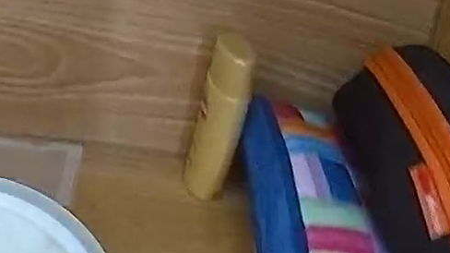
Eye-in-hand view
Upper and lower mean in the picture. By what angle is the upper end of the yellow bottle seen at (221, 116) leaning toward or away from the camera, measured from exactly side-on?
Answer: Toward by 29°.
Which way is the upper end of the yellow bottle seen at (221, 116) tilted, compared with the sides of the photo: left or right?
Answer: Right.
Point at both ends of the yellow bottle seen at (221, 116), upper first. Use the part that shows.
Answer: (238, 33) and (200, 198)
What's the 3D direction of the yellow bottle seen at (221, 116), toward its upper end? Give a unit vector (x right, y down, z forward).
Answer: [0.22, -0.85, -0.48]
